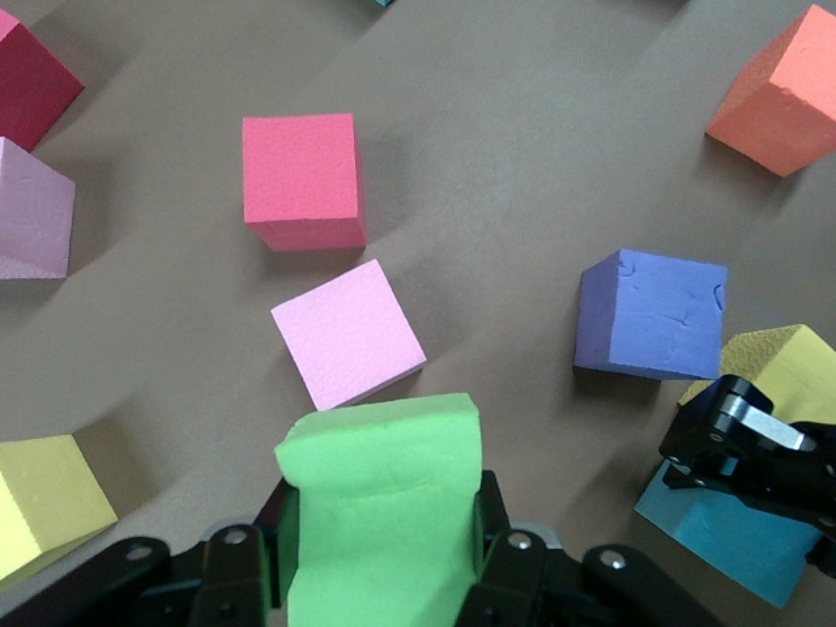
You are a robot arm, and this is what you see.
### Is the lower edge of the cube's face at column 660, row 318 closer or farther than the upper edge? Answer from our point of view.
Closer.

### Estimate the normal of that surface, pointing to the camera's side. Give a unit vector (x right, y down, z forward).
(0.02, -0.18, -0.98)

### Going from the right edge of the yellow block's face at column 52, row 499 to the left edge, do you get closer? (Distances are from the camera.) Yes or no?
Yes.

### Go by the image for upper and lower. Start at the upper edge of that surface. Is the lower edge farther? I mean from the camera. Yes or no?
No.

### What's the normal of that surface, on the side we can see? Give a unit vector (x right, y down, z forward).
(0.84, -0.53, 0.11)

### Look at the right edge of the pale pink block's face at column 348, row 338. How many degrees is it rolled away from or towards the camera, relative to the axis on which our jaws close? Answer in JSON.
{"direction": "away", "degrees": 2}

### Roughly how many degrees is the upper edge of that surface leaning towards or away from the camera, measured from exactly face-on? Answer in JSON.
{"direction": "away", "degrees": 6}

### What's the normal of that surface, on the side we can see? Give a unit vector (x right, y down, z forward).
(0.03, -0.15, -0.99)

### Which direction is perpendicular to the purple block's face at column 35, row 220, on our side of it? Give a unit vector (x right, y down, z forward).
(1.00, 0.01, 0.03)

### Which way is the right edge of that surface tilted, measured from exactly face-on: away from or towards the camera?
Away.

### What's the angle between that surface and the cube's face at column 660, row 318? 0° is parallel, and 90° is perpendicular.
89 degrees.

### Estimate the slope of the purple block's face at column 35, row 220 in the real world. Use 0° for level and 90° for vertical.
90 degrees.

